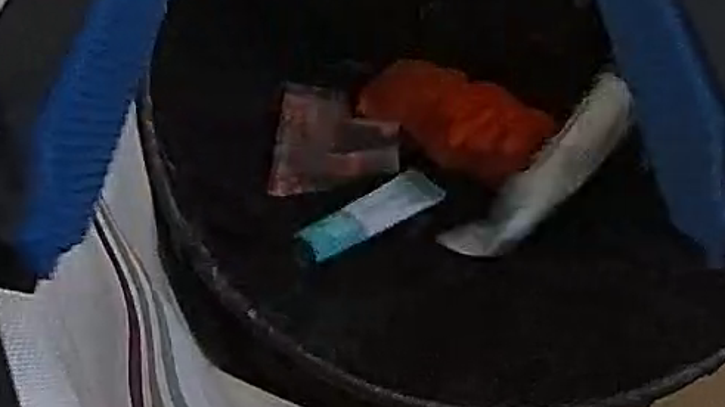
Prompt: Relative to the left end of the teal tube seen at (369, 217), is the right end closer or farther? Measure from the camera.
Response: Farther

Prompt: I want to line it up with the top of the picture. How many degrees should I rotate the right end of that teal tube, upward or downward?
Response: Turn it downward by 27°

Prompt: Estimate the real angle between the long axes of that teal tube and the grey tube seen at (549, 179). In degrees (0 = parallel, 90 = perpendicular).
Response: 27°

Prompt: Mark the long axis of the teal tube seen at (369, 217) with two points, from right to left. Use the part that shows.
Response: (438, 180) and (298, 252)

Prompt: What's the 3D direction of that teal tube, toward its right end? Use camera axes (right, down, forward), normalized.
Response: [0.76, -0.41, 0.51]

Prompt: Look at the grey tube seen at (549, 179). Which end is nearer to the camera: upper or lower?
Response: The lower end

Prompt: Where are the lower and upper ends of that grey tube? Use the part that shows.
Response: (465, 267) and (630, 87)

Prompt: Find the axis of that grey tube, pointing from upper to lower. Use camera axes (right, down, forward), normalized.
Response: [-0.71, 0.69, -0.13]

